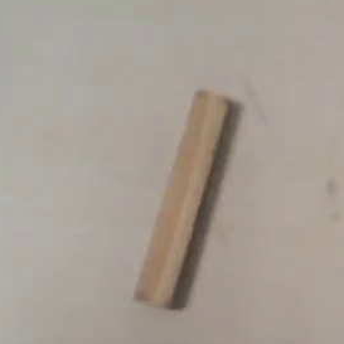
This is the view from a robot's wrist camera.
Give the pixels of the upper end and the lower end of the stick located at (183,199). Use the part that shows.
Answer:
(214,93) and (150,305)
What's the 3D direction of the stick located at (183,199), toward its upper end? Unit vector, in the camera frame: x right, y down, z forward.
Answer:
[0.29, -0.94, 0.19]
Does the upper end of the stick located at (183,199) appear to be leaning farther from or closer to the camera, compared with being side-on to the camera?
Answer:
farther
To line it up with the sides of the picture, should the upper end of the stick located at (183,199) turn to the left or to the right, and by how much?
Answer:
turn it left by 17 deg
